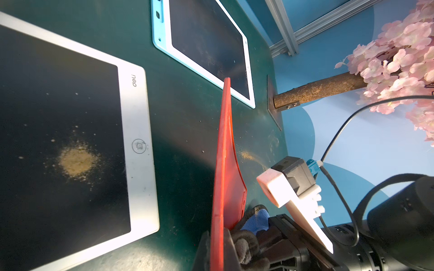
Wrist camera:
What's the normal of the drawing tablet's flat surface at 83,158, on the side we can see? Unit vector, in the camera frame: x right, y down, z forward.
[0.79, -0.18, -0.59]

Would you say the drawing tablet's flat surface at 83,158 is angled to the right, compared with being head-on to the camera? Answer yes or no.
Yes

